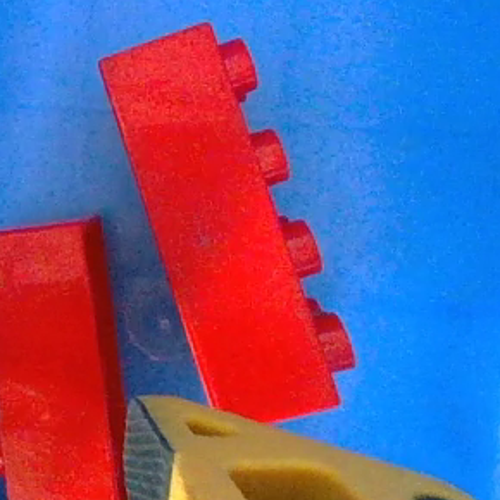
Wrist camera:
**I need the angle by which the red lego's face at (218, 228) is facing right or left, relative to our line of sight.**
Right by 4°.

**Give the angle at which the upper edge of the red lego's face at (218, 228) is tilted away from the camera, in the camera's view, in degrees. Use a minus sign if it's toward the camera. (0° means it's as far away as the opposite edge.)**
-2

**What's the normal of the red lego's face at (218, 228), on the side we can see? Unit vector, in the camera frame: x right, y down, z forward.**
[0.11, 0.07, -0.99]

